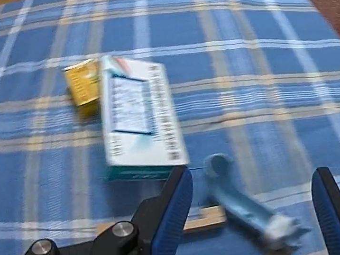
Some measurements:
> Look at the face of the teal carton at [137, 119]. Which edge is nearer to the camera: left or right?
Left.
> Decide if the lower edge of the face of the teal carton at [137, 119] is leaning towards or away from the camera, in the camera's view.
Towards.
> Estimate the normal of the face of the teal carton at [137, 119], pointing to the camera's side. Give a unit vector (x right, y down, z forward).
[0.34, -0.58, -0.74]
